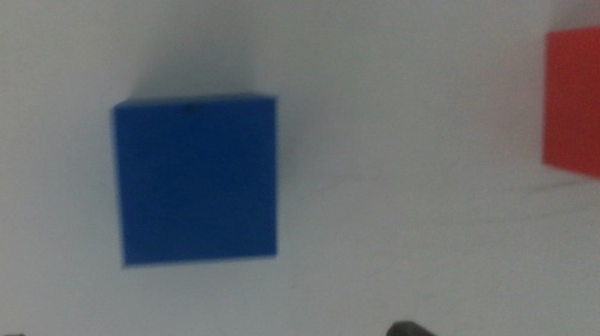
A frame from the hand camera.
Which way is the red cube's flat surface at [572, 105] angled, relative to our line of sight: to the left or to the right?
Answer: left
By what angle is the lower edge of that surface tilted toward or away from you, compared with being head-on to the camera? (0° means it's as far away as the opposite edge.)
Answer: 5 degrees away
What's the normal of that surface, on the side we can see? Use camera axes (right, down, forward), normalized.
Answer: [-0.98, 0.08, -0.16]
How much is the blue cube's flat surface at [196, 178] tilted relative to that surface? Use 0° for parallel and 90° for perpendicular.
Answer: 88 degrees
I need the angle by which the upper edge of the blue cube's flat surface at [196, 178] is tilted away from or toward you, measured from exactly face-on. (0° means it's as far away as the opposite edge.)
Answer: 6 degrees toward
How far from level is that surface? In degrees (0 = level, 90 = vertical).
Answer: 3 degrees
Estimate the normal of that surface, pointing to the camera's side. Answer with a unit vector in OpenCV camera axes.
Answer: [0.19, 0.08, -0.98]
